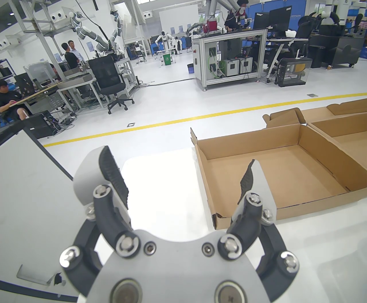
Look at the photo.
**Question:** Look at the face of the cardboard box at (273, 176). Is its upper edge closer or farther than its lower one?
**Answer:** farther

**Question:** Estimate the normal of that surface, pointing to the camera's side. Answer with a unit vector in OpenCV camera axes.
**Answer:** [-0.16, -0.77, -0.61]

